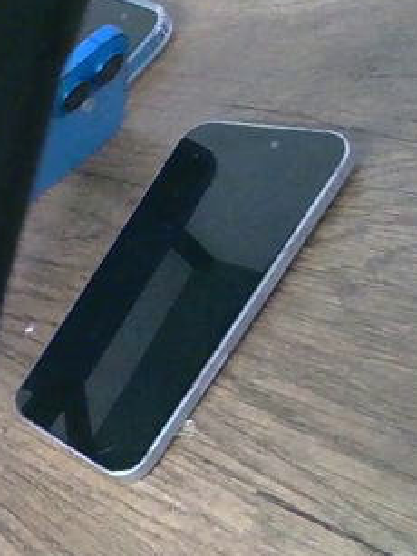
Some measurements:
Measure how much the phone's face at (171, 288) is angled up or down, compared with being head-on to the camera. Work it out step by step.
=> Normal (right, down, forward): x=-0.38, y=-0.48, z=-0.79
Result: 31° up
